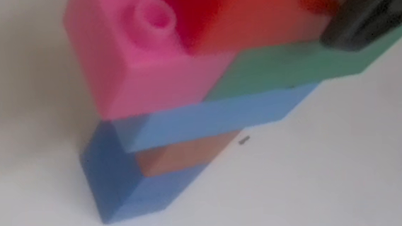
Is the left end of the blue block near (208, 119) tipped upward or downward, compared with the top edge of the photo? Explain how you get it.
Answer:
Ends: left (113, 139); right (318, 95)
Result: Down.
